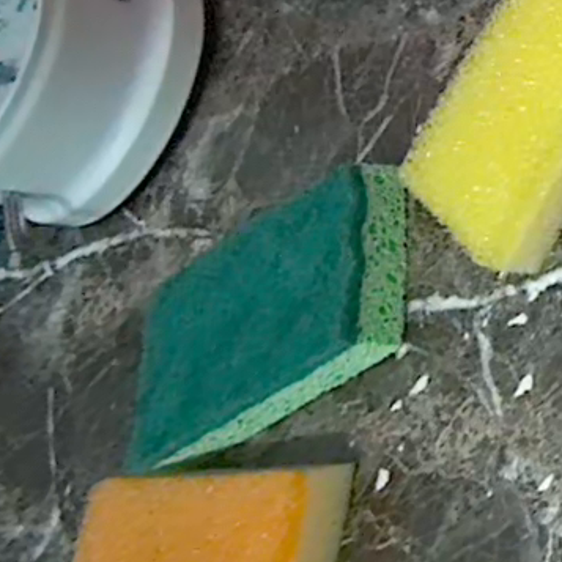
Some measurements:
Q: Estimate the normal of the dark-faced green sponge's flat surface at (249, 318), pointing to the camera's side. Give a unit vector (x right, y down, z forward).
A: x=-0.88, y=-0.15, z=-0.46
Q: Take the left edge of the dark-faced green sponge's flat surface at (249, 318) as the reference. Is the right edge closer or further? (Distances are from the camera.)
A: closer
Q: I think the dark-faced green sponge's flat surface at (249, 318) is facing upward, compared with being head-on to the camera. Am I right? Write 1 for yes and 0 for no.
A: 1
